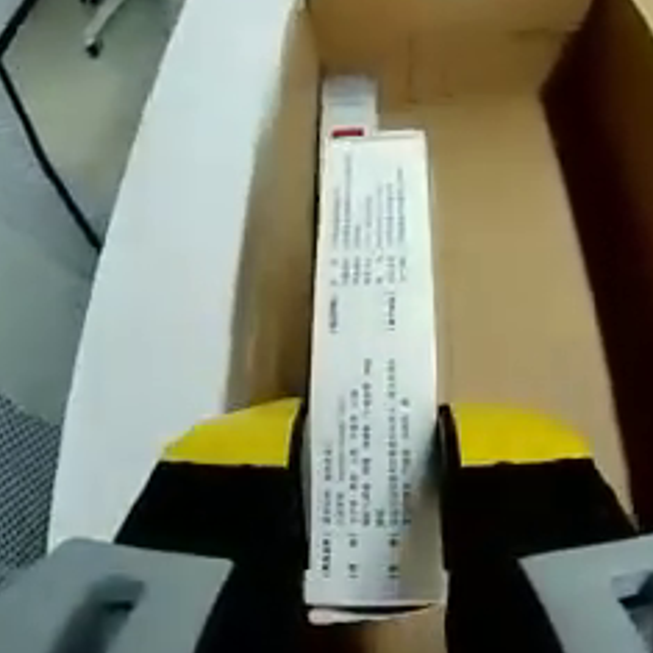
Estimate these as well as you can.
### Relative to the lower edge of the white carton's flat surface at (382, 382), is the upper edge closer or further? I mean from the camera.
further

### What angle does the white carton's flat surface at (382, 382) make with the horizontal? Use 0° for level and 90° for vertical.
3°

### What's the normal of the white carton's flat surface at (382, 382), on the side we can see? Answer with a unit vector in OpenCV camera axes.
(-0.11, -0.37, -0.92)

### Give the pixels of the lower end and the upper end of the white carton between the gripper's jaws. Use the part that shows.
(369, 620) and (379, 131)

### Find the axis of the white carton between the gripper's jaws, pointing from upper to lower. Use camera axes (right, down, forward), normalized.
(-0.06, 0.93, -0.37)

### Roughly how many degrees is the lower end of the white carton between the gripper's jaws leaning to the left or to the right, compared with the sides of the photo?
to the left by 1°

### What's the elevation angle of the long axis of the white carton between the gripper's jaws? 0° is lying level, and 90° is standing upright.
2°

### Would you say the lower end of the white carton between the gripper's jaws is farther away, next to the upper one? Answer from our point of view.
no

